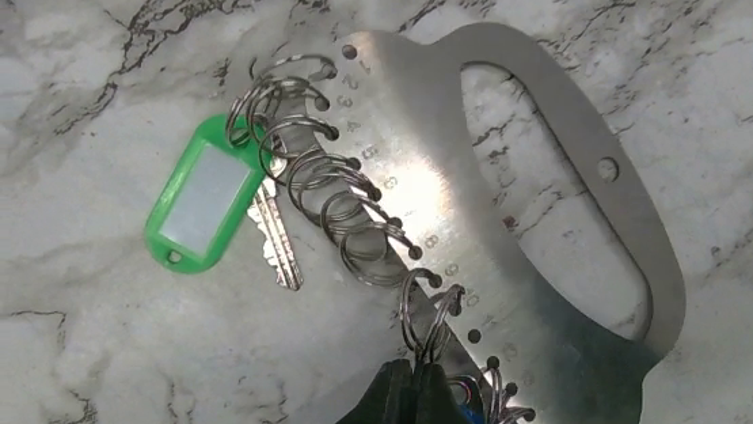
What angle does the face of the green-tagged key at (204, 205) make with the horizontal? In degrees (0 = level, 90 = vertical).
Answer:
1 deg.
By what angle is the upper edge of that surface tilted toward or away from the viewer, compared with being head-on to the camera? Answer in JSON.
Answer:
{"direction": "away", "degrees": 4}
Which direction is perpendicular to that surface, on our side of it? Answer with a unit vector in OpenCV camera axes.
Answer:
(0.07, -0.06, -1.00)
